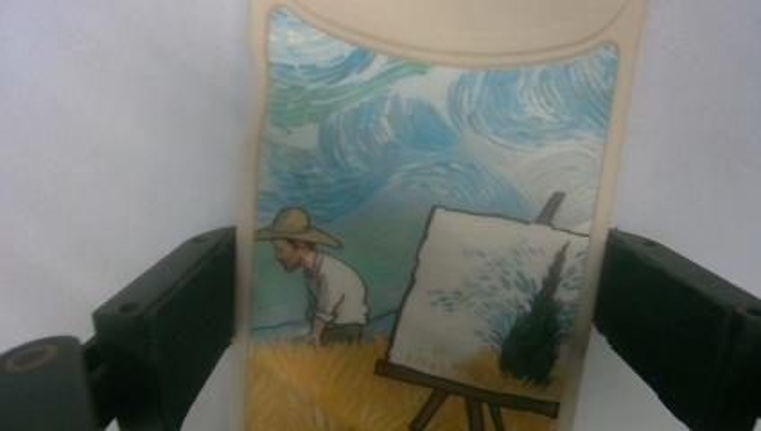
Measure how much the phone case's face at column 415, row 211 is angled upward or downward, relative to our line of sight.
6° down.

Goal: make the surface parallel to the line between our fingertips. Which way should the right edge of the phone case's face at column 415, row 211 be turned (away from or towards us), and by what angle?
0°.

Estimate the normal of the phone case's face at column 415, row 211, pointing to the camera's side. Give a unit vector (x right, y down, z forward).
x=0.01, y=0.11, z=-0.99

